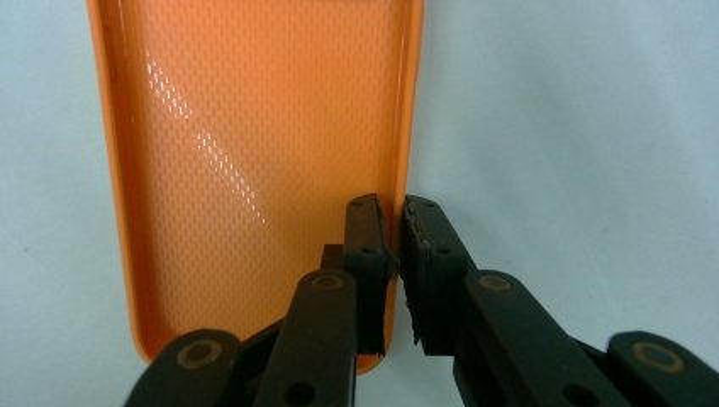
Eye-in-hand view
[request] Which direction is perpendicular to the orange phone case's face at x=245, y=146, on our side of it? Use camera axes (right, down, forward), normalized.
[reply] (0.07, 0.29, -0.96)
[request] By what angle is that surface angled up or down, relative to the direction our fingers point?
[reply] 1° up
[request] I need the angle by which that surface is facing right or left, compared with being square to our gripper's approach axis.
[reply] 3° right
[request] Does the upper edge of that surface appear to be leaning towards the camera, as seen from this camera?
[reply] yep
